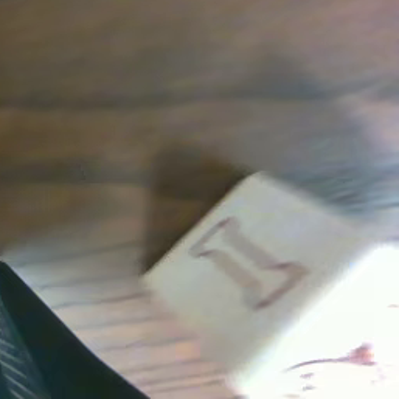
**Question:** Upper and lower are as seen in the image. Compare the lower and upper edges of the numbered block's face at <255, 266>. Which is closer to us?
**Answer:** Lower

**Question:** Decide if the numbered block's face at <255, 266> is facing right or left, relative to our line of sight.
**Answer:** Left

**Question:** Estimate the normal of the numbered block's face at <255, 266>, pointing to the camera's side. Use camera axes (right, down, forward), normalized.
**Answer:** (-0.56, -0.58, -0.59)

